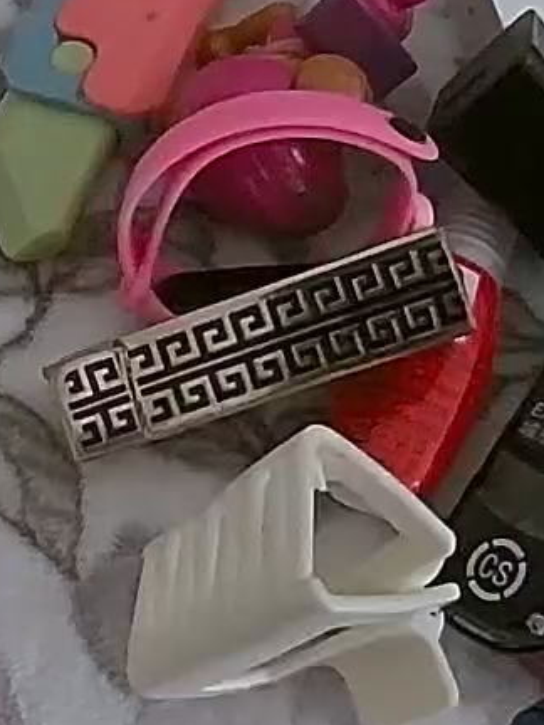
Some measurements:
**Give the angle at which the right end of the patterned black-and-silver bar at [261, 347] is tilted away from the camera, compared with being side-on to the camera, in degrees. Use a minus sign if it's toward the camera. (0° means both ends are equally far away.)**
-7

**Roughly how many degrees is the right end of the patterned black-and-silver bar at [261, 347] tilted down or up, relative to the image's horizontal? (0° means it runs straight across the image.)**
Up by 20 degrees.

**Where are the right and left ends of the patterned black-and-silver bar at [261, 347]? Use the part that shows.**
[459, 276] and [61, 418]

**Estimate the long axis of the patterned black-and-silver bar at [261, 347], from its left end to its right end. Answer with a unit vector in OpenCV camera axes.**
[0.94, -0.33, -0.11]

